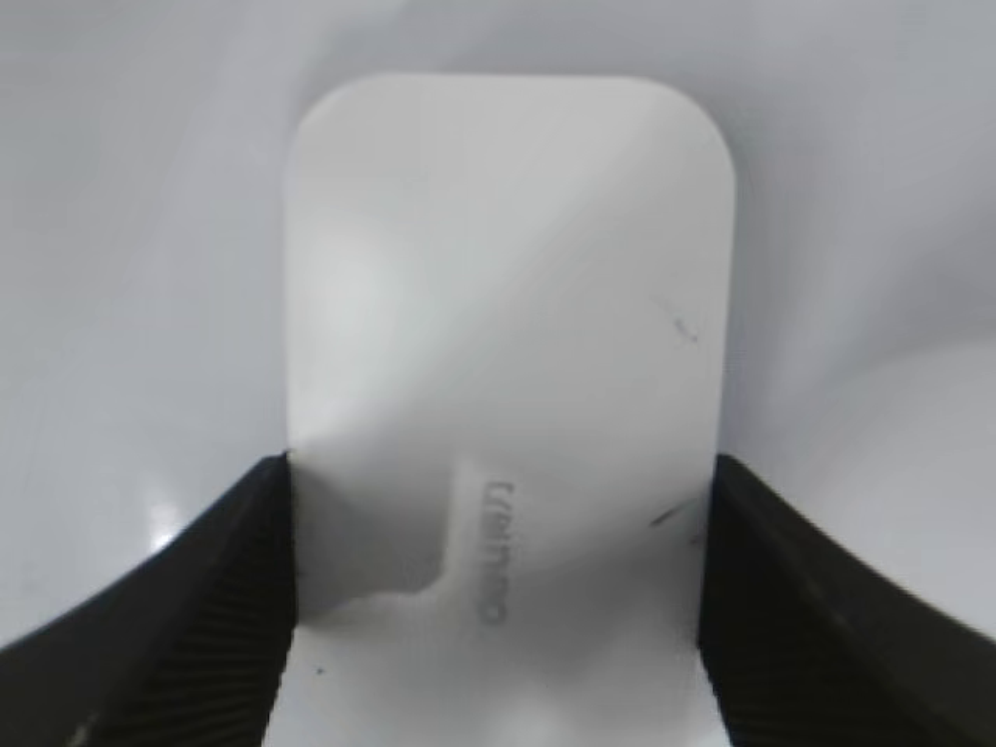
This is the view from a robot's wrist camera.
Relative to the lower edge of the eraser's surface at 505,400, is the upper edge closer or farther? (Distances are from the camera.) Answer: Closer.
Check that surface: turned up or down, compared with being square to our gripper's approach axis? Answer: Up.
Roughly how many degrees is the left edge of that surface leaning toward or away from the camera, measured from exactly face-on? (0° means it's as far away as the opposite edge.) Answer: Away by 3 deg.
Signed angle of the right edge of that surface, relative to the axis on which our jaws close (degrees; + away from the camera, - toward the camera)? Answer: -5
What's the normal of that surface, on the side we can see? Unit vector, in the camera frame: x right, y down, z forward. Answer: (-0.06, 0.18, -0.98)
